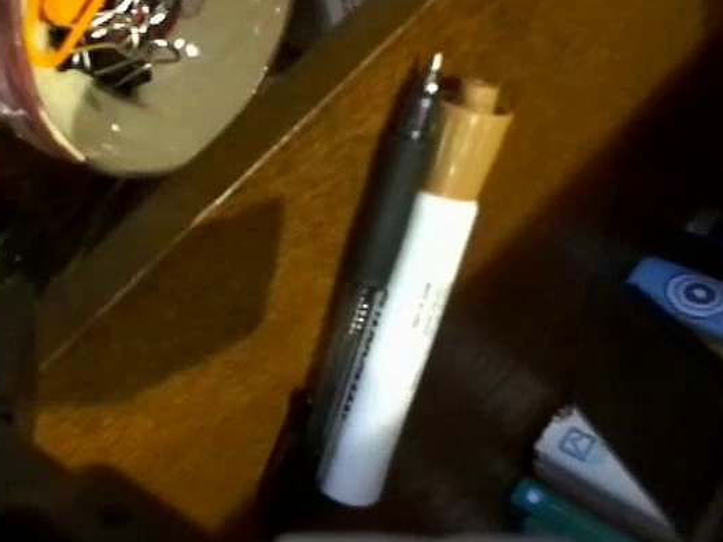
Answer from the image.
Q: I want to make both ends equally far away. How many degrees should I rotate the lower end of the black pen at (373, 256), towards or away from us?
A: turn it towards us by 24°
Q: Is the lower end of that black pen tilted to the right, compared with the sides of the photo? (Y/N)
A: N
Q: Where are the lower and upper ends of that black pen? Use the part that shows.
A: (310, 456) and (437, 53)
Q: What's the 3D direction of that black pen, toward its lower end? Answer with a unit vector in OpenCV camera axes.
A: x=-0.27, y=0.87, z=0.41
